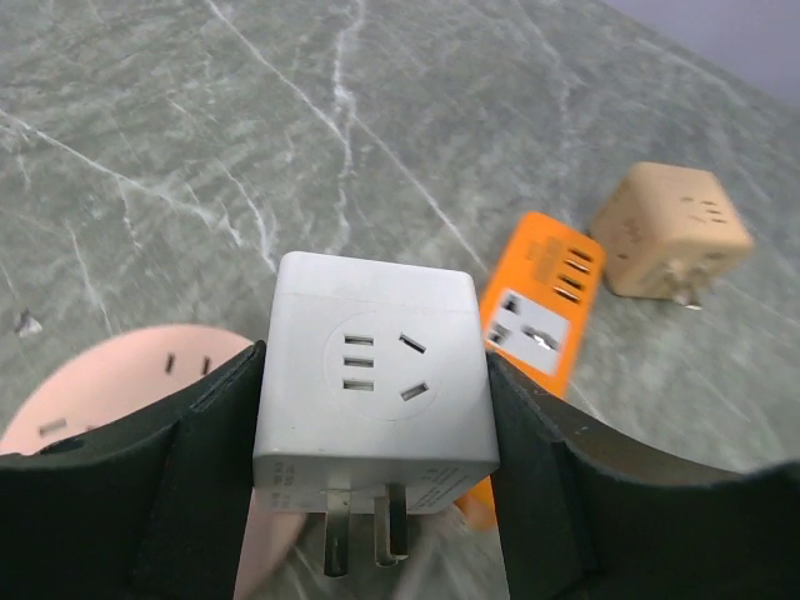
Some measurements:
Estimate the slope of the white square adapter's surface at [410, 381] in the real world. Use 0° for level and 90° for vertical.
1 degree
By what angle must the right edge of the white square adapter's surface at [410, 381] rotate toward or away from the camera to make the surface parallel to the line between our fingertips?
turn it toward the camera by 13 degrees
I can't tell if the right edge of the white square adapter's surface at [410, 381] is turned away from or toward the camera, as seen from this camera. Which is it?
away
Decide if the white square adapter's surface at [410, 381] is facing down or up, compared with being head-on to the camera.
up
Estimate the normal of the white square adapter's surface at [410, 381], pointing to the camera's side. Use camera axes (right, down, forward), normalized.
[0.23, -0.55, -0.80]
